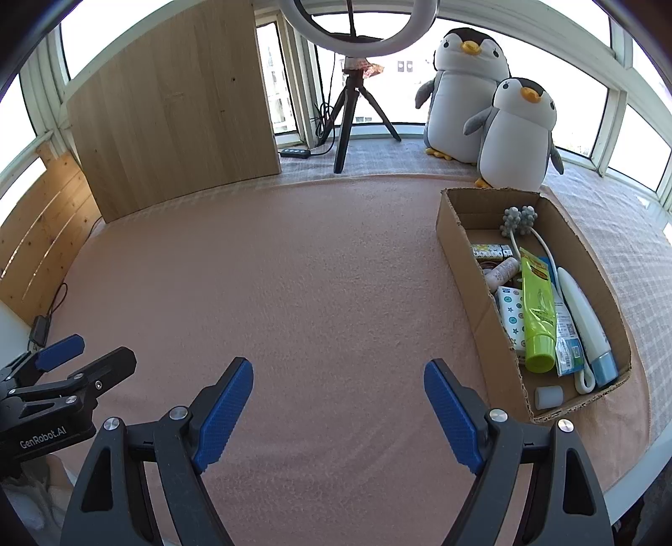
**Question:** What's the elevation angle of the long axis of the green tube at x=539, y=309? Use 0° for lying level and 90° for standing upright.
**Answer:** 13°.

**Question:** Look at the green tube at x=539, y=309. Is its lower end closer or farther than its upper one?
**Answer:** Closer.

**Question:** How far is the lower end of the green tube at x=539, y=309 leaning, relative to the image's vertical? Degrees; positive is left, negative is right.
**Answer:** -5

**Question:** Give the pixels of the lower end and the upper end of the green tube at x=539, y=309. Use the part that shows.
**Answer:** x=540, y=372 and x=530, y=246

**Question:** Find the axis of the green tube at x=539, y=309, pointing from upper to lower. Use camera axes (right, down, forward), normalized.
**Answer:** [-0.51, 0.56, -0.66]

